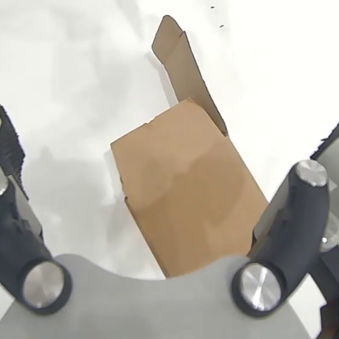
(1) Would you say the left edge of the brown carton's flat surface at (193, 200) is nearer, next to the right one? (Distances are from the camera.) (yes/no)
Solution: Yes
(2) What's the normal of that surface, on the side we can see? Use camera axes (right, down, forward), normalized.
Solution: [0.10, -0.08, -0.99]
